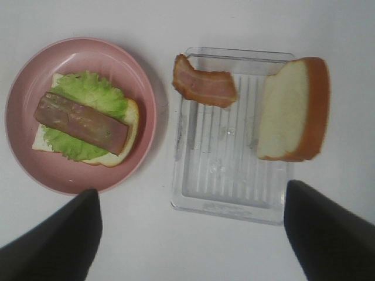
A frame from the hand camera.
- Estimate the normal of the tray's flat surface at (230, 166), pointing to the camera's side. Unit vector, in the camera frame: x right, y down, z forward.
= [-0.12, -0.06, -0.99]
